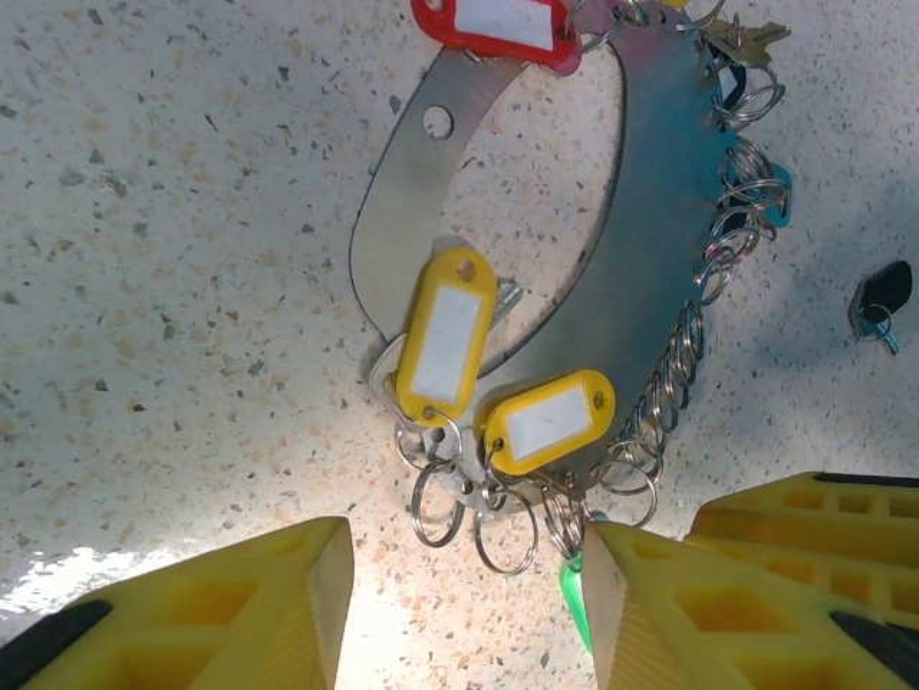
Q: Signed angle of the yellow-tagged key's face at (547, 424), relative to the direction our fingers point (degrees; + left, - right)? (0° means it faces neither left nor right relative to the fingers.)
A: -34
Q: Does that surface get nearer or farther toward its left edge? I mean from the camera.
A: Nearer.
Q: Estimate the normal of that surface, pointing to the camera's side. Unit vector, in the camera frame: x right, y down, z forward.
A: (0.49, 0.00, -0.87)
